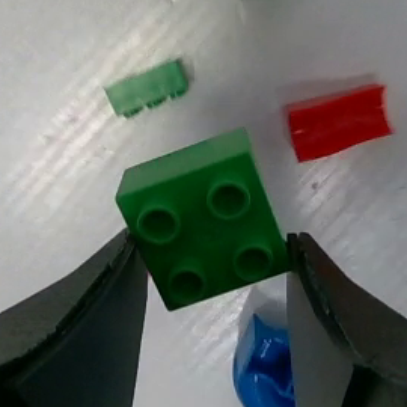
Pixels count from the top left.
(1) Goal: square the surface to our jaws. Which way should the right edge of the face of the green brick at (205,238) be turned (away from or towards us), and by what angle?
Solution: Turn it towards us by 1°
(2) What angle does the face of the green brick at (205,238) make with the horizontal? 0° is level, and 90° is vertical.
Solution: 3°
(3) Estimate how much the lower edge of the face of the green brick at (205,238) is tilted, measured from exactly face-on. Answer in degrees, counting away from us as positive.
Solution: 23
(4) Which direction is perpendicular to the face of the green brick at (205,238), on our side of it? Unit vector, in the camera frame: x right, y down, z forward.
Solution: [-0.05, 0.33, -0.94]
